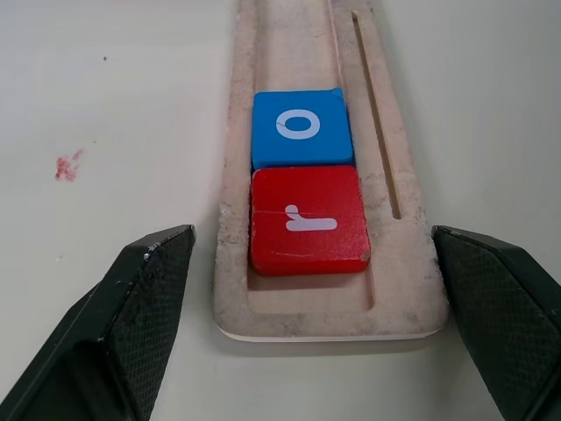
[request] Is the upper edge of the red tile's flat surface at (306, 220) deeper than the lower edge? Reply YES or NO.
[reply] YES
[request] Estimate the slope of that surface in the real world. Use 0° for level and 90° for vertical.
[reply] 3°
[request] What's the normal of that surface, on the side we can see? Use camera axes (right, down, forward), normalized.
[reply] x=-0.01, y=-0.50, z=-0.86
